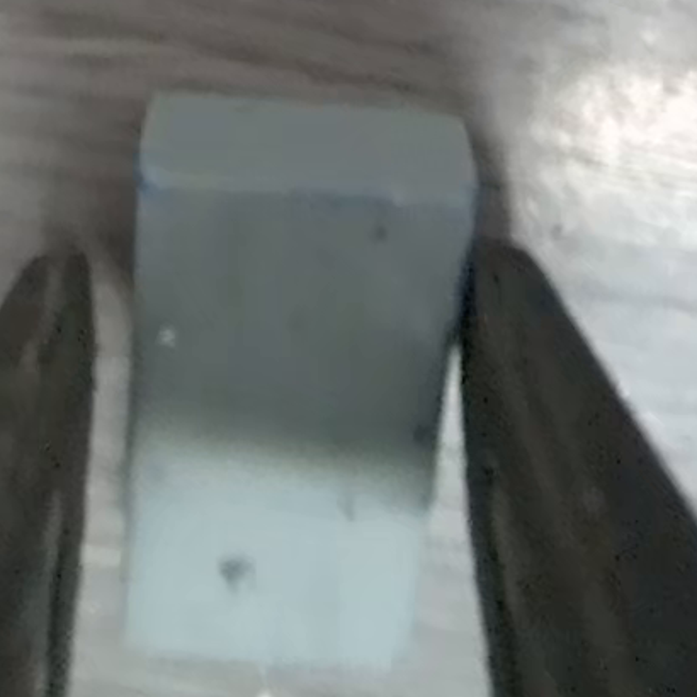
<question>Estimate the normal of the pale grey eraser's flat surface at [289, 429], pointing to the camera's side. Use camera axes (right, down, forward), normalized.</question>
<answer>[0.06, 0.70, -0.71]</answer>
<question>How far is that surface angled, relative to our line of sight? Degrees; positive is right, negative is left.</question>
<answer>1</answer>
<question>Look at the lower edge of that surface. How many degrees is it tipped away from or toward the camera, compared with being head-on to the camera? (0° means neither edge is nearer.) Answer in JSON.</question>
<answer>{"direction": "away", "degrees": 48}</answer>
